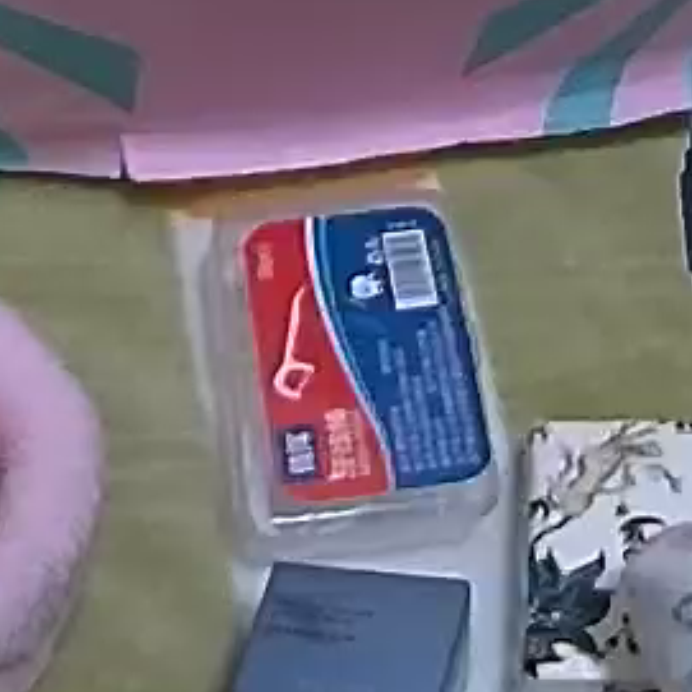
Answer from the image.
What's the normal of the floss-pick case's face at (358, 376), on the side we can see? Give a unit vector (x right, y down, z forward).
(0.12, -0.42, -0.90)
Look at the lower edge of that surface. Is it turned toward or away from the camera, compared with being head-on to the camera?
toward
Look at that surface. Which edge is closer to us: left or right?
left
